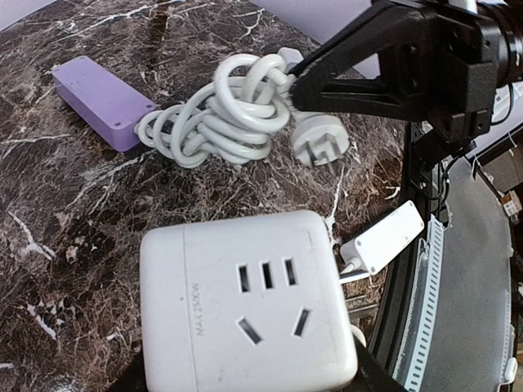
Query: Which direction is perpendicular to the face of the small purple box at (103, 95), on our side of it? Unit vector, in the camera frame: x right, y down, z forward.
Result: x=0.21, y=-0.50, z=-0.84
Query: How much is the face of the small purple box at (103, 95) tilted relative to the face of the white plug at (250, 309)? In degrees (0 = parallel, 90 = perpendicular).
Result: 9 degrees.
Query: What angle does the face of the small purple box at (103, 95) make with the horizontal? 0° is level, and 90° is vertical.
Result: 11 degrees.
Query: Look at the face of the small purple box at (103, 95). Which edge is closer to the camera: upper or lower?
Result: The lower edge.
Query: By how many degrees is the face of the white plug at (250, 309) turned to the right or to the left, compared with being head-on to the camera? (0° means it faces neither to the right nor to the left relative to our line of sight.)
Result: 1 degree to the right.
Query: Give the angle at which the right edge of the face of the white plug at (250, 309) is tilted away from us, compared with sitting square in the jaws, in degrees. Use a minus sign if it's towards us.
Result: 3
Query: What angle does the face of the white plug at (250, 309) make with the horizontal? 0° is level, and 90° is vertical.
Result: 20 degrees.
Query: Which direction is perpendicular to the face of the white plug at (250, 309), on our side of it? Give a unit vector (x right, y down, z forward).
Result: x=0.05, y=-0.50, z=-0.86
